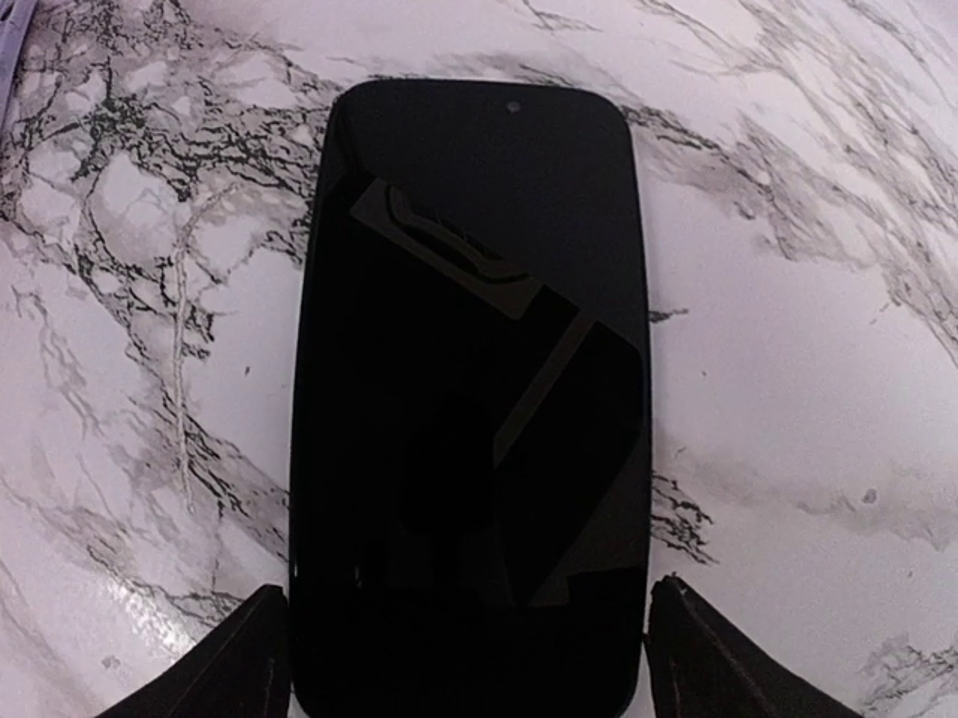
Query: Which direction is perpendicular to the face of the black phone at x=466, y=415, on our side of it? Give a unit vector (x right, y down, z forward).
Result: [0.06, -0.17, -0.98]
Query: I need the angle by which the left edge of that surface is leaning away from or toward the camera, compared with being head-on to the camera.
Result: toward by 2°
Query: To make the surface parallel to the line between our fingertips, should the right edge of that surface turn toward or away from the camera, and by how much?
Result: turn it toward the camera by 2°
